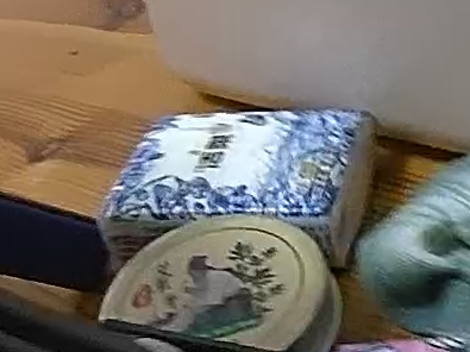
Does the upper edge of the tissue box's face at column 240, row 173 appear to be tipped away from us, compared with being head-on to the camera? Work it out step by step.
Normal (right, down, forward): (-0.25, -0.79, -0.56)
Result: Yes
